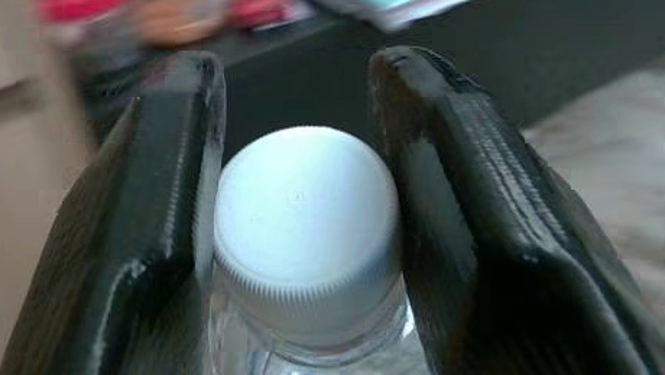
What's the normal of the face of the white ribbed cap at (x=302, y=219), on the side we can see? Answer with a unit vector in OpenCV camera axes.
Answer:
[-0.02, -0.57, -0.82]
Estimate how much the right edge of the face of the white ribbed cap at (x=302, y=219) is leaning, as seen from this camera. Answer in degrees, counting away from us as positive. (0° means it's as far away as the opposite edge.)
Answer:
-4
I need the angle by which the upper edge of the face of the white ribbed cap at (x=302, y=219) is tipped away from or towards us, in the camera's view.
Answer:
32 degrees away
